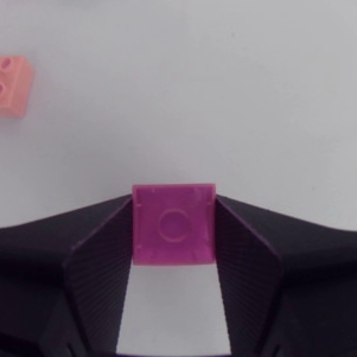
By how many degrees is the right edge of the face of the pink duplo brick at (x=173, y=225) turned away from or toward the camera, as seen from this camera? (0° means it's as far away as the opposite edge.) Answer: 0°
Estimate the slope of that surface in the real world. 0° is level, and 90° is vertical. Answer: 8°
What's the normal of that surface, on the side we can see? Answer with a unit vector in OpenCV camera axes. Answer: [0.02, 0.02, -1.00]
